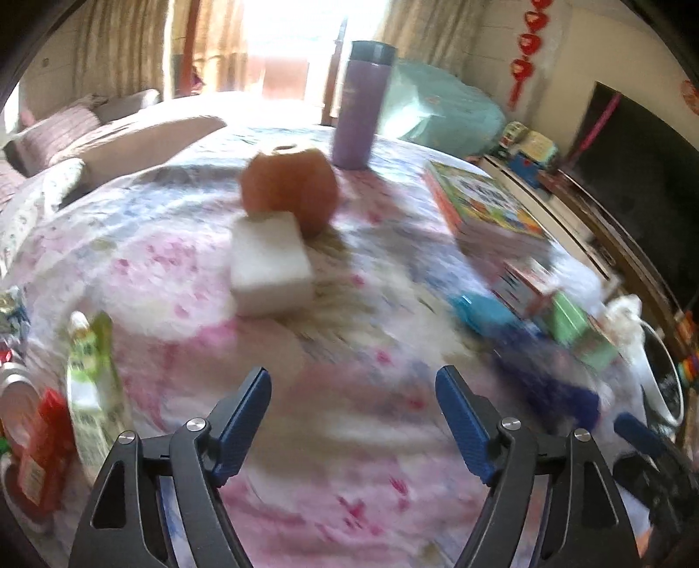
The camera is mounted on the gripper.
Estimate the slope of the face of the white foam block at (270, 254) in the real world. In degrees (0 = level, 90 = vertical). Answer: 4°
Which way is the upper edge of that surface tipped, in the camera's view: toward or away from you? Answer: away from me
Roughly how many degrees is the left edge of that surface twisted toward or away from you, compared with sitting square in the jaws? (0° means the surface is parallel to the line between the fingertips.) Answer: toward me by 6°
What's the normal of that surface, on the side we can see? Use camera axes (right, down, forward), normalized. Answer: x=0.10, y=-0.68, z=-0.73
